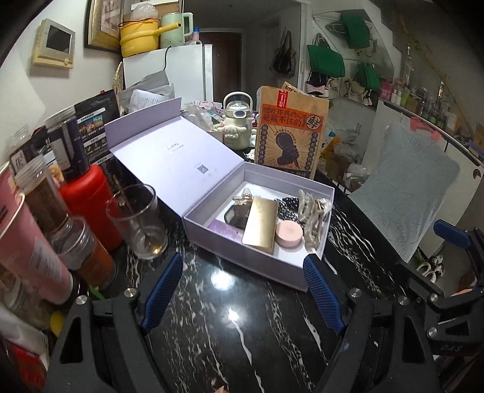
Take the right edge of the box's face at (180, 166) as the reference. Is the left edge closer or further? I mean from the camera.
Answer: closer
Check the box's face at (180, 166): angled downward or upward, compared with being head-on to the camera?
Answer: upward
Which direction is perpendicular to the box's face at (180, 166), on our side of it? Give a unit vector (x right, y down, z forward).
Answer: [0.40, -0.56, -0.72]
